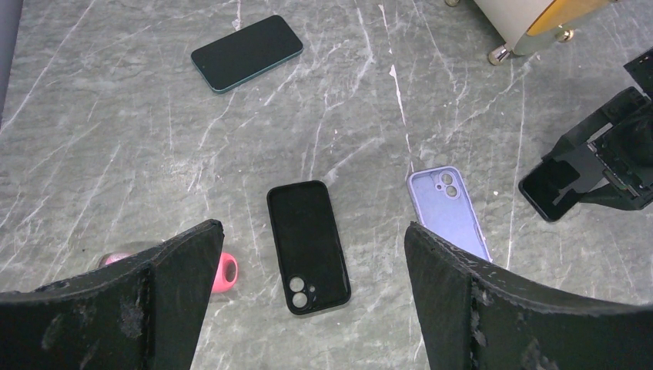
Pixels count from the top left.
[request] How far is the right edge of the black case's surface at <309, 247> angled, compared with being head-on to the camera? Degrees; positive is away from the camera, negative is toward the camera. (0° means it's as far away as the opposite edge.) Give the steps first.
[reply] Normal (right, down, forward): x=0.13, y=-0.28, z=-0.95
Result: 5
